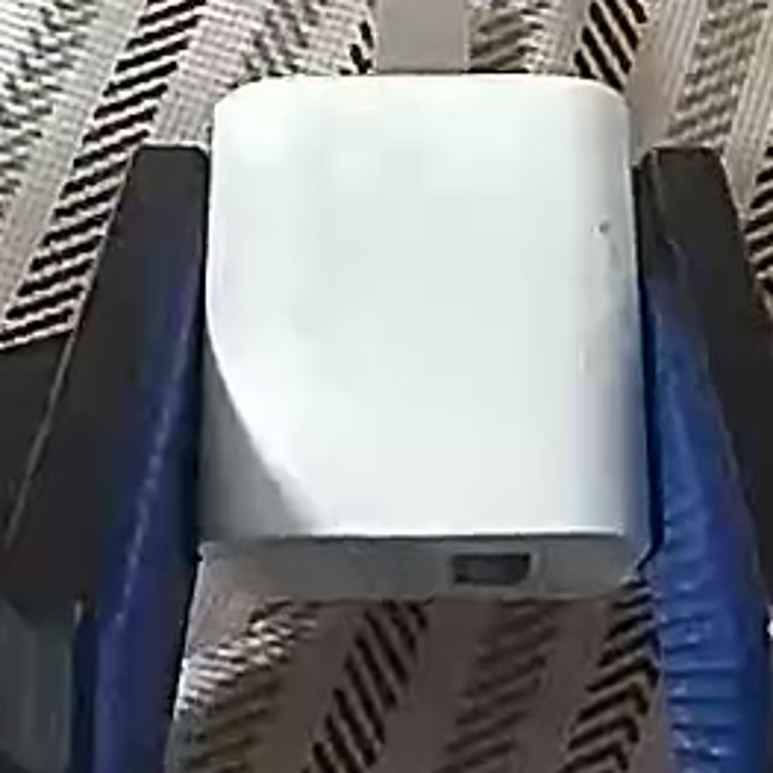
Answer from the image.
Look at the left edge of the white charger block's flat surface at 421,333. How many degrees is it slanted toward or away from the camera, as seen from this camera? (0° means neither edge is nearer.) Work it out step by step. Normal (right, down, forward): [-0.08, -0.21, -0.97]
Result: away by 4 deg
